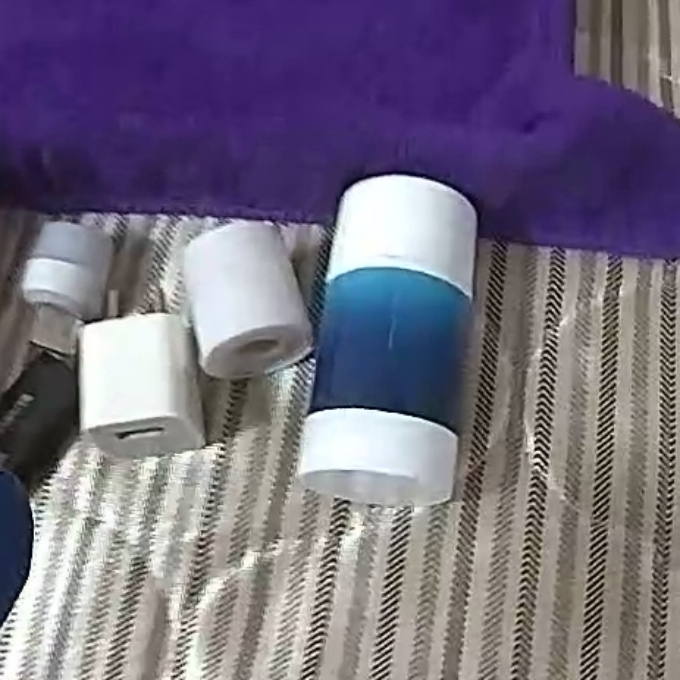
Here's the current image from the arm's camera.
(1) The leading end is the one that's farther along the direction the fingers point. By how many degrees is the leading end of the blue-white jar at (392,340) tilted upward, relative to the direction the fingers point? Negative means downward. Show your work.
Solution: Ends: upper (410,176); lower (373,504)
Axis, lower to upper (right, down, forward): [0.13, -0.93, 0.34]
Fingers: [0.08, -0.39, 0.92]
Result: 47
